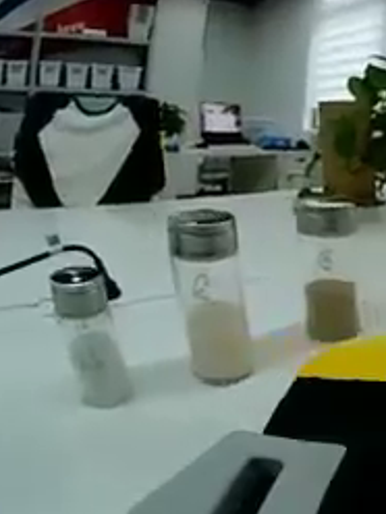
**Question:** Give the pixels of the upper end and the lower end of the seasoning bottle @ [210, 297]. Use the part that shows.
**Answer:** [200, 210] and [229, 383]

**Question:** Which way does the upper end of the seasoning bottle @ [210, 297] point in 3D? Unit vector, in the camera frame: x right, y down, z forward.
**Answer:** (-0.09, -0.96, -0.28)

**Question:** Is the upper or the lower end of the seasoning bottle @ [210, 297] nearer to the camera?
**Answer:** upper

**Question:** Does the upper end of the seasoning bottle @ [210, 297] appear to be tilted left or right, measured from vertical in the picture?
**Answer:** left

